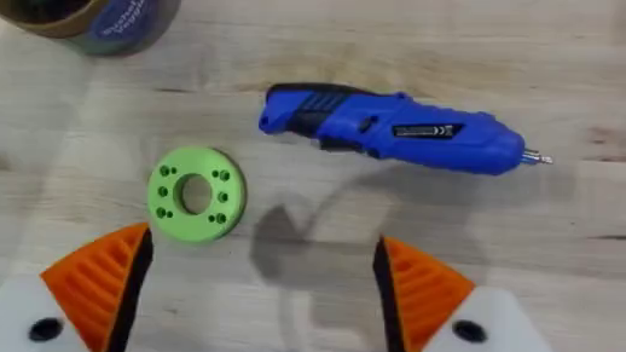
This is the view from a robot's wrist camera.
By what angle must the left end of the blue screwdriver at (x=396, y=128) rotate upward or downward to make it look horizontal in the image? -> Turn it down by 12°.
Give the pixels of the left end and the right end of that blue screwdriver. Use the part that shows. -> (x=264, y=101) and (x=552, y=161)
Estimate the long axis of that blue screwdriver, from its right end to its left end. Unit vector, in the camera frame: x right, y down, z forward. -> (-0.96, -0.25, 0.15)
